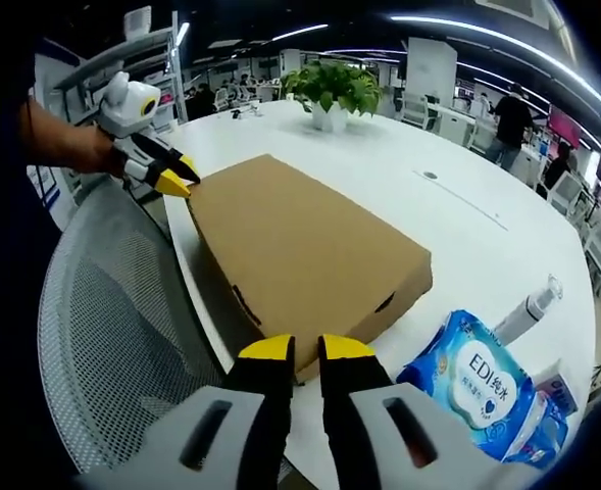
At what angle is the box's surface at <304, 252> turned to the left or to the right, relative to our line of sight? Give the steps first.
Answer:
Normal (right, down, forward): [-0.05, -0.70, -0.72]
Result: 3° left
